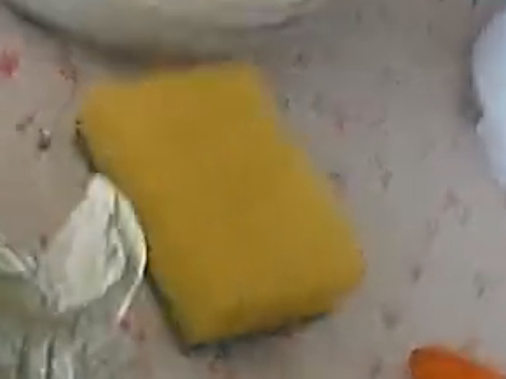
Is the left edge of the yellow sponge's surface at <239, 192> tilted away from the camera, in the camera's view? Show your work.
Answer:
Normal (right, down, forward): (0.43, -0.57, -0.70)
Result: No
